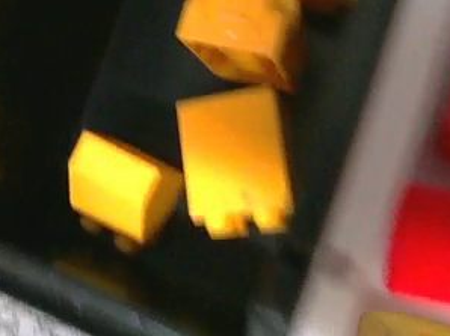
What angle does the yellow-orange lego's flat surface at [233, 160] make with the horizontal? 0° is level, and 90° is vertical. 3 deg.
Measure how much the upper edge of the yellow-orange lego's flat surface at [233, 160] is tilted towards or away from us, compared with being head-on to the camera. 6 deg away.
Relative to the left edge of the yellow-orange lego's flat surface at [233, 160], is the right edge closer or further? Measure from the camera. Closer.
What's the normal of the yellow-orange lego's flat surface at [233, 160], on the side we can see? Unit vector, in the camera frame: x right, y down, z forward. x=-0.20, y=-0.09, z=-0.98
